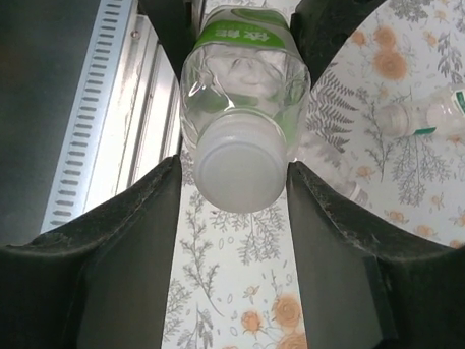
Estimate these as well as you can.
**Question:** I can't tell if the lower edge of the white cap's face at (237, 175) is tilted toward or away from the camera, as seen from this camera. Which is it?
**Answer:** Away

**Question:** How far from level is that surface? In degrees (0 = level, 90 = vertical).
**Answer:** 41 degrees

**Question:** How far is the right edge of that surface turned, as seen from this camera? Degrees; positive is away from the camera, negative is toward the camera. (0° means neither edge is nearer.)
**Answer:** 3

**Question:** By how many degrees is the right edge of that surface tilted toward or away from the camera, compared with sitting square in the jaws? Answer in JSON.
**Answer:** {"direction": "away", "degrees": 3}

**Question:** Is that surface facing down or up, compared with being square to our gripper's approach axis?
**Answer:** Up

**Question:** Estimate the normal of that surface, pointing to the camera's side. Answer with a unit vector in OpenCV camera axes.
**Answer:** (0.03, 0.49, -0.87)

